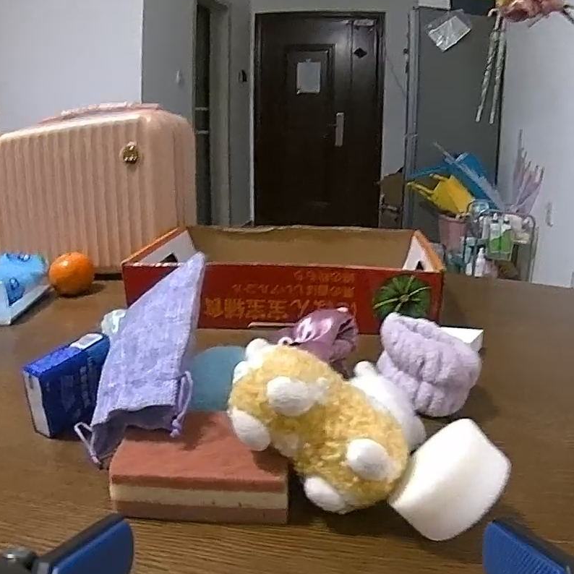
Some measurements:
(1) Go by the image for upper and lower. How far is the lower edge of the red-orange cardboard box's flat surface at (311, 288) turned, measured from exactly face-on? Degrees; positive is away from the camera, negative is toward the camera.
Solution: 19
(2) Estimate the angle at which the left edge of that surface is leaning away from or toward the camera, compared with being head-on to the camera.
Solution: 4° away from the camera.
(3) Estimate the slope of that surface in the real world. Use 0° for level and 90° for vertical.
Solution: 87°.
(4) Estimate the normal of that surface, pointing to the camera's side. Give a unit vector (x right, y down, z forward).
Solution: (-0.10, 0.32, -0.94)
